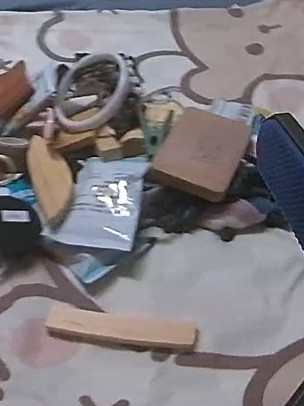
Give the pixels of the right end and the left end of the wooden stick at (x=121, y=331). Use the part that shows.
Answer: (x=198, y=337) and (x=46, y=319)
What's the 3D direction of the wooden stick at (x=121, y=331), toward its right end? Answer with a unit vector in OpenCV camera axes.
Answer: x=0.99, y=0.08, z=-0.09
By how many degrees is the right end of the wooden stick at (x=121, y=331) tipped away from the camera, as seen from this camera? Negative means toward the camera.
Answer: -7
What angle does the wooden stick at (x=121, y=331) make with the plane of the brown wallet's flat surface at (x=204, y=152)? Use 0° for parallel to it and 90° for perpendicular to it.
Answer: 4°
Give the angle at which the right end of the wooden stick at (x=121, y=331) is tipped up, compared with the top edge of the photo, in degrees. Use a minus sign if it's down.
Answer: -7
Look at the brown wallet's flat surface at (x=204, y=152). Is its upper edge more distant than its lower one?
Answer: Yes
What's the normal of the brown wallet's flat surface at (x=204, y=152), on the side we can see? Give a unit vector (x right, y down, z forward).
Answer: x=0.03, y=-0.48, z=-0.88
